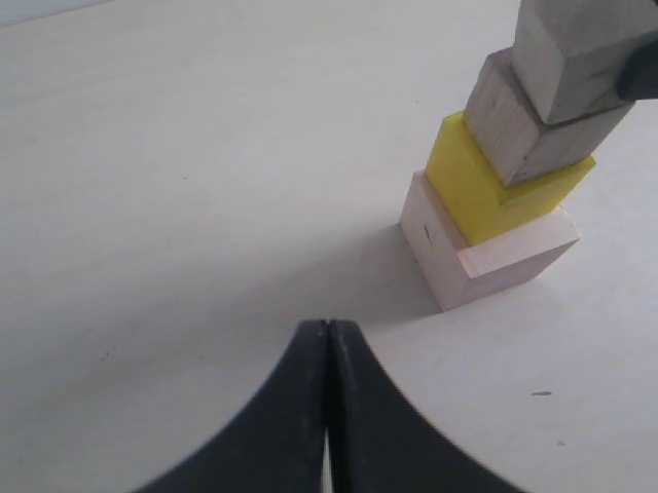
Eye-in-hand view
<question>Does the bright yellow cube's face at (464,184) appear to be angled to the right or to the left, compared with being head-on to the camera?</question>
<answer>To the left.</answer>
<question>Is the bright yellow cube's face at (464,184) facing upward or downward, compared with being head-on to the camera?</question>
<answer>Downward.</answer>
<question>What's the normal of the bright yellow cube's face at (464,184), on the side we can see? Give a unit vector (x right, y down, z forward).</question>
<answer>[-0.90, 0.39, -0.18]</answer>
